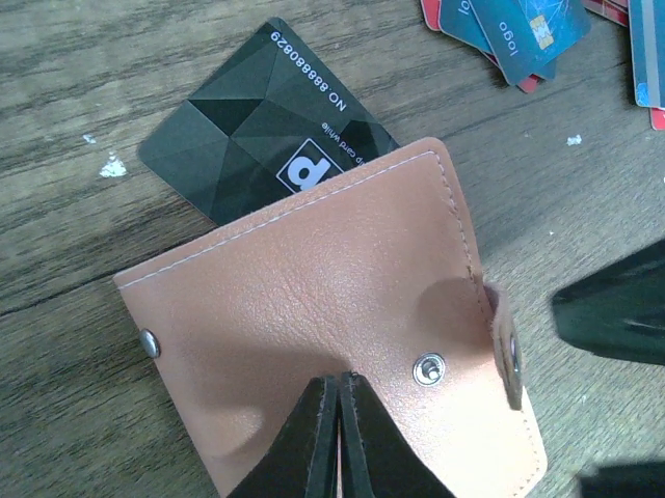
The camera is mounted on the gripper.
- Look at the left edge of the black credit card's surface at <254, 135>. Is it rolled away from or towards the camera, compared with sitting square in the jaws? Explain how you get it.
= Normal (right, down, forward): [0.40, -0.03, -0.92]
Line between the fingertips: [1.00, -0.01, -0.02]
Result: Towards
